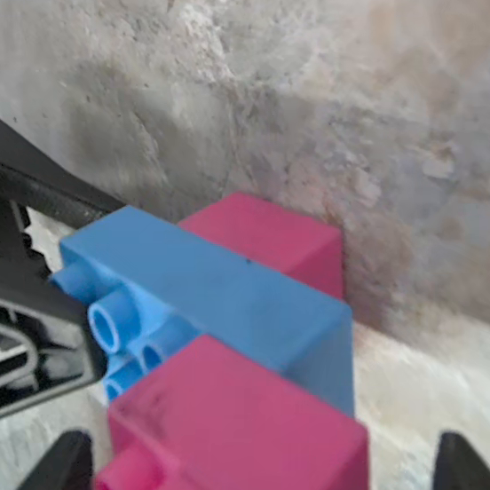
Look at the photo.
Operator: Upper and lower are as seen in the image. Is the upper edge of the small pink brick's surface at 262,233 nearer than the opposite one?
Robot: no
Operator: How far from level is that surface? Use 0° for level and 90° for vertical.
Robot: 80°
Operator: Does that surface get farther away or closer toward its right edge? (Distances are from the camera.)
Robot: closer
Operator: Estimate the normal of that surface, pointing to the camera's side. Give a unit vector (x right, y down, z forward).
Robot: (-0.17, -0.79, -0.59)
